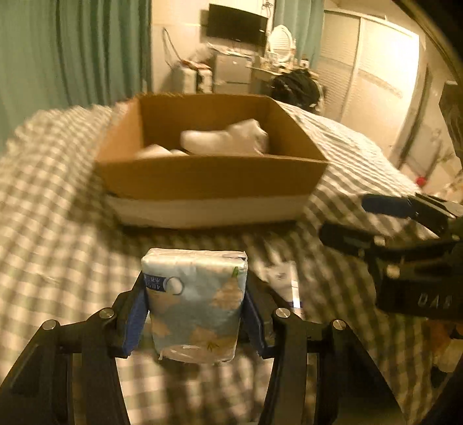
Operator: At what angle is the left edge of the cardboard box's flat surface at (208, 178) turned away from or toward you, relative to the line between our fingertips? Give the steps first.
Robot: Normal (right, down, forward): [0.18, 0.73, -0.66]
Line between the fingertips: [0.98, 0.01, 0.20]
Result: 3 deg toward
